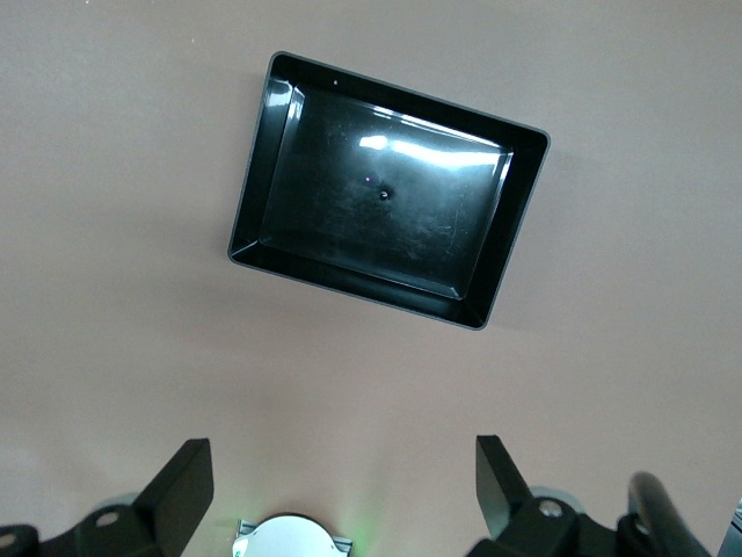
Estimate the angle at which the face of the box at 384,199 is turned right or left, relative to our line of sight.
0°
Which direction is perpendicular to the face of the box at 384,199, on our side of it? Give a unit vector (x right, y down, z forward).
(-0.02, 0.21, -0.98)
